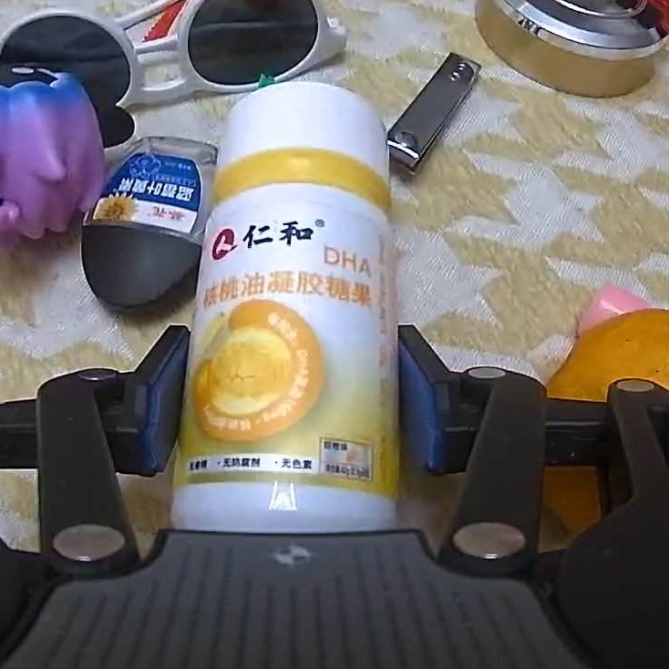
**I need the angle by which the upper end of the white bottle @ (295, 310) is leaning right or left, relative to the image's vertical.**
3° right

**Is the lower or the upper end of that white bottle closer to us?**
The lower end

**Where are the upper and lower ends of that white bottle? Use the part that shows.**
(305, 82) and (285, 536)

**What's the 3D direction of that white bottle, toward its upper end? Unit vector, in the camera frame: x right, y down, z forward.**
[0.01, -0.88, 0.48]

